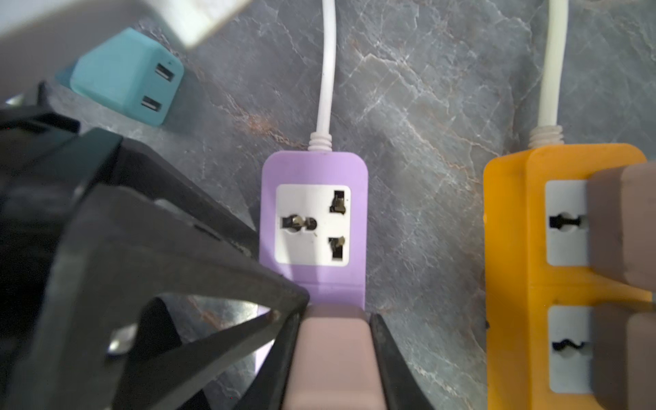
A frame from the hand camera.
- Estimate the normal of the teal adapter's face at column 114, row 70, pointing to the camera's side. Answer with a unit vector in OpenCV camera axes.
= x=-0.01, y=0.02, z=-1.00
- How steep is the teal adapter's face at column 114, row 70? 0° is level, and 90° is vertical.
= 4 deg
